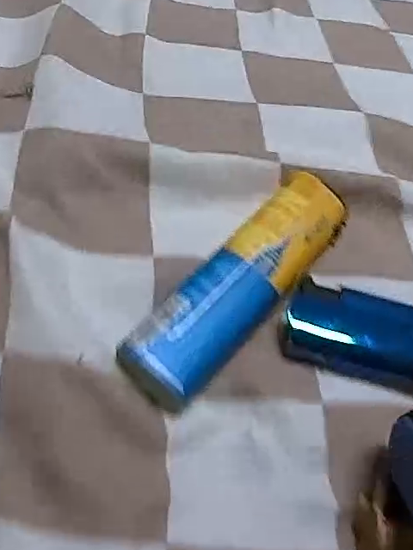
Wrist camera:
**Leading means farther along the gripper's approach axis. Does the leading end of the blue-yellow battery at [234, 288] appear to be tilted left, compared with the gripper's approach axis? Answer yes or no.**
No

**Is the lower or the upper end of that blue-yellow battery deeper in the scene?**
Upper

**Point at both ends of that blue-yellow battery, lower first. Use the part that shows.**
[139, 387] and [327, 187]

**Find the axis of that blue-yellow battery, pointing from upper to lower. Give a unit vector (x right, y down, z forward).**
[-0.61, 0.61, -0.51]

